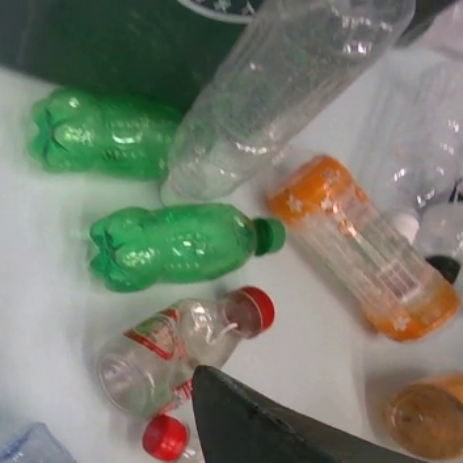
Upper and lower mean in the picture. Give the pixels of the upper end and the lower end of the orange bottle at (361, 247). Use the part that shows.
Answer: (296, 169) and (431, 331)
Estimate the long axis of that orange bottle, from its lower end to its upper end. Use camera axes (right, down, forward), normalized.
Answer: x=-0.63, y=-0.76, z=-0.16
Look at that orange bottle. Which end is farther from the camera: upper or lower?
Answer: The lower end.
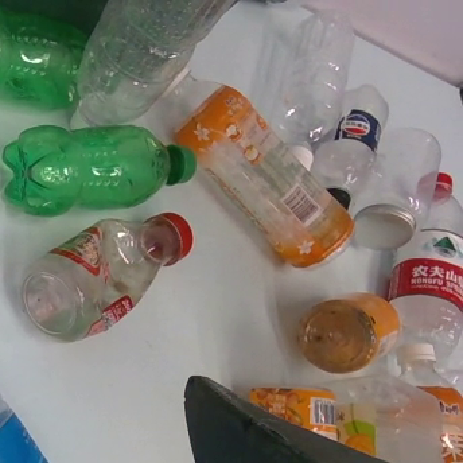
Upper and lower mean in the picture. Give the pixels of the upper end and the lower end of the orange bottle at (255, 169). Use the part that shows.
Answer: (178, 83) and (332, 256)
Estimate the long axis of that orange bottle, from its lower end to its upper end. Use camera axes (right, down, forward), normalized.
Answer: x=-0.64, y=-0.72, z=-0.28
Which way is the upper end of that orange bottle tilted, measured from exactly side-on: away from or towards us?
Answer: Towards us.
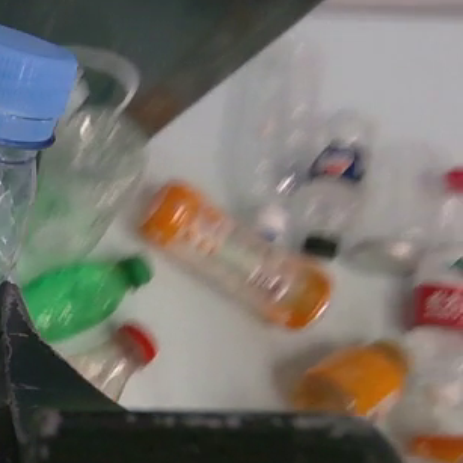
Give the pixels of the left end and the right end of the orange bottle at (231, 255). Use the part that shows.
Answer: (151, 200) and (319, 315)
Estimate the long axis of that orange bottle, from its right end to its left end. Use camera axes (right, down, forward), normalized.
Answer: x=-0.76, y=-0.57, z=-0.31
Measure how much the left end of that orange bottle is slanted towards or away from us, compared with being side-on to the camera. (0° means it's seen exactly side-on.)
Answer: Towards us by 20 deg.
